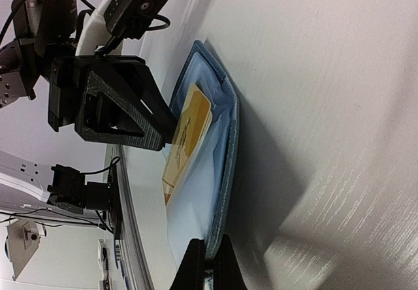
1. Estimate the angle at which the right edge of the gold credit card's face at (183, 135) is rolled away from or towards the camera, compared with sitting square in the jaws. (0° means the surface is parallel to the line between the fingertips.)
61° towards
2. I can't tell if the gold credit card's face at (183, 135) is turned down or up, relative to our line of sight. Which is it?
up
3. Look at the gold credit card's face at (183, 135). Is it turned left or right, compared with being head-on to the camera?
left
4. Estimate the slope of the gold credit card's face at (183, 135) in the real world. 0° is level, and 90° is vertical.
5°
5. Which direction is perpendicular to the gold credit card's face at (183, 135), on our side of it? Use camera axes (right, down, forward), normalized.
[-0.87, -0.19, -0.46]
